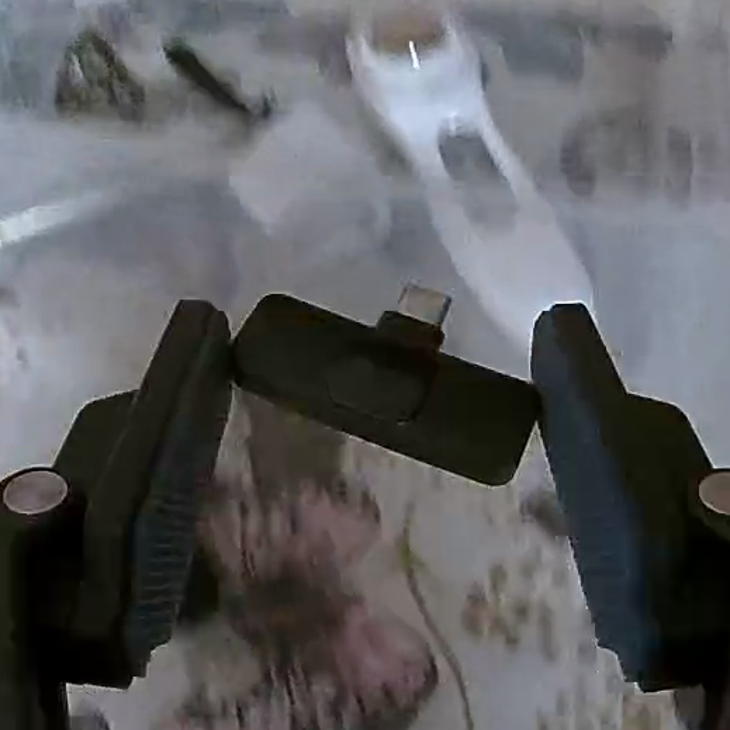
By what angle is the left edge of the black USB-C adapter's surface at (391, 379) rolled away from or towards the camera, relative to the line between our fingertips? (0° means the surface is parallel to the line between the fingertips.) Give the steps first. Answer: Normal (right, down, forward): (0.00, -0.26, -0.97)
Line between the fingertips: (1.00, 0.00, -0.01)
Result: 1 degree towards.
